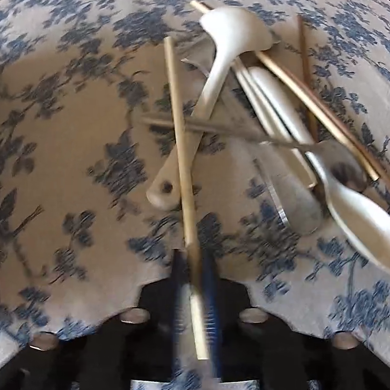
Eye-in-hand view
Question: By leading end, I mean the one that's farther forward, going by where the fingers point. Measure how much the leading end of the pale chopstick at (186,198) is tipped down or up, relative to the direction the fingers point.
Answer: 46 degrees up

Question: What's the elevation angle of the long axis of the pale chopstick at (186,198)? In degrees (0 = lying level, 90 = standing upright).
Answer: 0 degrees

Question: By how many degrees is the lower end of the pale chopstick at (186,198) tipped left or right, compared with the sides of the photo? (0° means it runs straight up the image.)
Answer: 6 degrees right

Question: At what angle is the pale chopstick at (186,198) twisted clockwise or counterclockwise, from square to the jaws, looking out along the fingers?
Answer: 8 degrees counterclockwise

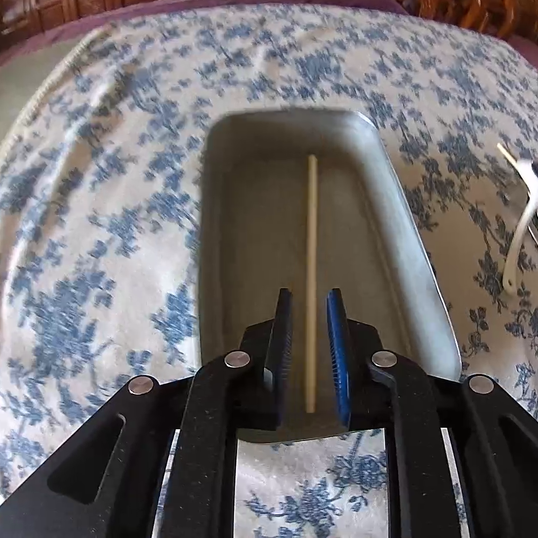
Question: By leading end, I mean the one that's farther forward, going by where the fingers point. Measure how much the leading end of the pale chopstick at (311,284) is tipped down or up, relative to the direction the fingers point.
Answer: 41 degrees up

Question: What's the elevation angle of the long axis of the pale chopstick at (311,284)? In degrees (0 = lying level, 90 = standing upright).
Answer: 1 degree

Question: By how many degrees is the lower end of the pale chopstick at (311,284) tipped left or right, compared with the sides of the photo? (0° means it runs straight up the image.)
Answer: 1 degree left

